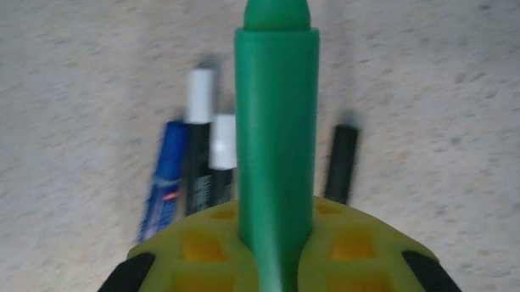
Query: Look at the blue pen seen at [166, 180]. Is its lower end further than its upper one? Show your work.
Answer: Ends: lower [151, 243]; upper [180, 122]
Axis, upper to lower (right, down, forward): (-0.24, 0.94, 0.23)
Result: yes
